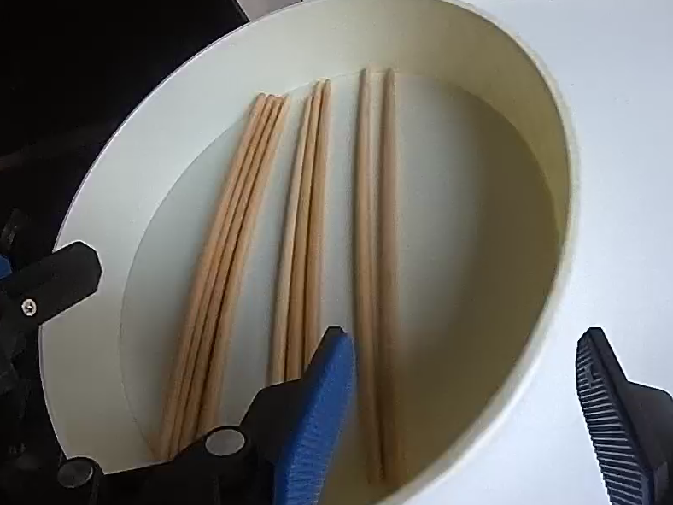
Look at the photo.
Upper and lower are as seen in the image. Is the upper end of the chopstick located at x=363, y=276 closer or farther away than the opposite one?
Farther away.
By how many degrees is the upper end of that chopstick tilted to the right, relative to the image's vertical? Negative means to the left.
-1
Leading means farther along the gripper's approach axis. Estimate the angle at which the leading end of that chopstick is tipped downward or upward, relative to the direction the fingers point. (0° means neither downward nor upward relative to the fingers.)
Up by 43°.
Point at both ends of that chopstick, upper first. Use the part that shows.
x=364, y=68 and x=373, y=483
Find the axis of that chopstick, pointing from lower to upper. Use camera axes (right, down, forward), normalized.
(0.01, -0.87, 0.48)
